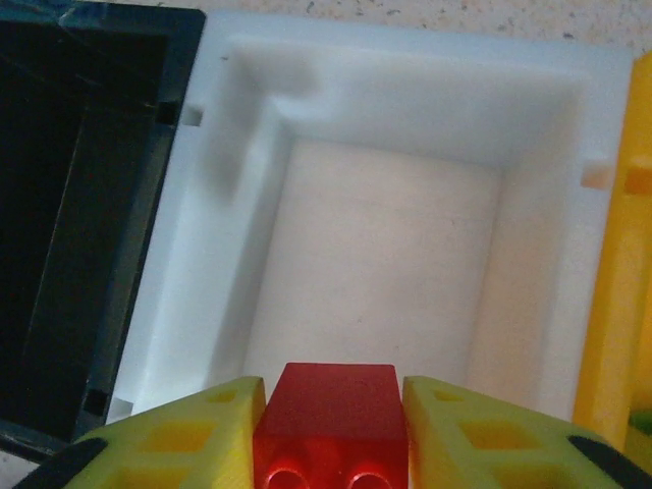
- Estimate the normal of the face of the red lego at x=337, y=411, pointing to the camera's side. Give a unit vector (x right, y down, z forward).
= [0.02, -0.99, -0.14]
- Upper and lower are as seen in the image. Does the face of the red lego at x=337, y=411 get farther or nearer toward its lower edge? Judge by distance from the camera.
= nearer
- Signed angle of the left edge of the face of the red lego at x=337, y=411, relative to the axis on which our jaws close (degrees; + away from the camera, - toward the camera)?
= -2
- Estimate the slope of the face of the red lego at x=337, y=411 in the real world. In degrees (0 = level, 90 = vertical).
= 76°
